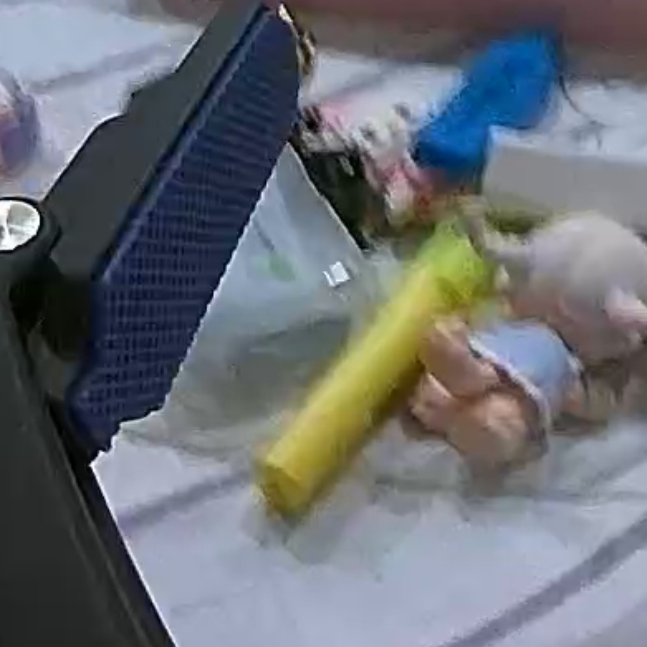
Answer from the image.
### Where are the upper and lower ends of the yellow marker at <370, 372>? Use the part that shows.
<472, 236> and <266, 504>

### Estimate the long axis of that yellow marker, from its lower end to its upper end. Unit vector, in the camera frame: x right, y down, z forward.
[0.55, -0.68, 0.48]

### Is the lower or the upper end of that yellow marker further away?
upper

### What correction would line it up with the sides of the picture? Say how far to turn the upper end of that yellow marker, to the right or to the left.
turn it 37° left

